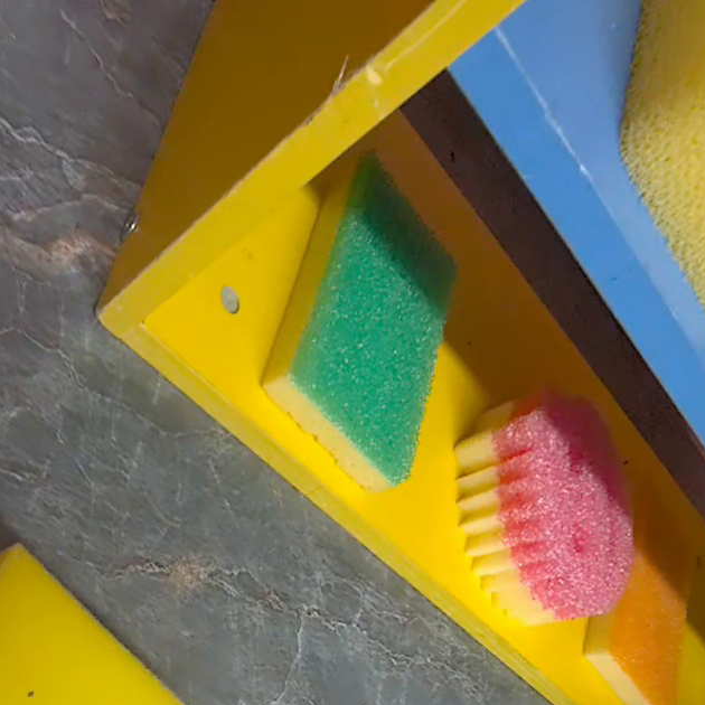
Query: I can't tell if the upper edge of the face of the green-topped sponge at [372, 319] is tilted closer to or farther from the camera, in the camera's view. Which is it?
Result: farther
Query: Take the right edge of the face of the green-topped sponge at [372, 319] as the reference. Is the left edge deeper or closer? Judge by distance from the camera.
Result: closer
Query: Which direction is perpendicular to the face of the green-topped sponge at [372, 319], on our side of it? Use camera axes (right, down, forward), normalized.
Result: x=0.73, y=-0.35, z=-0.58
